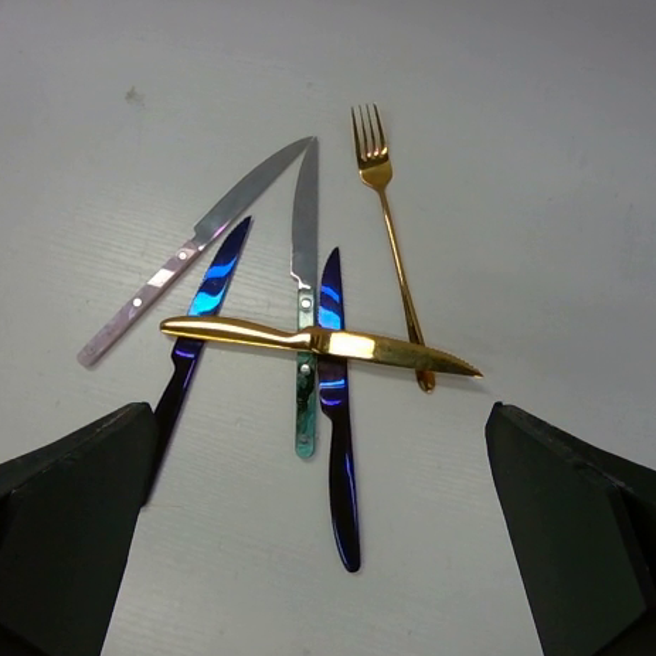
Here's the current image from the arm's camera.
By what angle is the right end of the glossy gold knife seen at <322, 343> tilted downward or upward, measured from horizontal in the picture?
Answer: Downward by 8 deg.
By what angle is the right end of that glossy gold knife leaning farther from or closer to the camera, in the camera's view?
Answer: Closer to the camera by 8 deg.
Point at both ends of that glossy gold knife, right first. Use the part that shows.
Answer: <483, 365> and <161, 321>
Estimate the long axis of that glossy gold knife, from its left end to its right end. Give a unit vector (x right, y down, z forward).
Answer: x=0.98, y=0.13, z=-0.12
